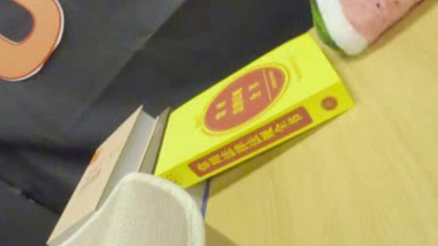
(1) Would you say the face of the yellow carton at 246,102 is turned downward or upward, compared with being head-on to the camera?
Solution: Up.
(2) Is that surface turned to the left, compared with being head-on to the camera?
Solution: Yes.
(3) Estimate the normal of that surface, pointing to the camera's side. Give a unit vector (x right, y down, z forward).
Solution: x=-0.56, y=-0.68, z=-0.48
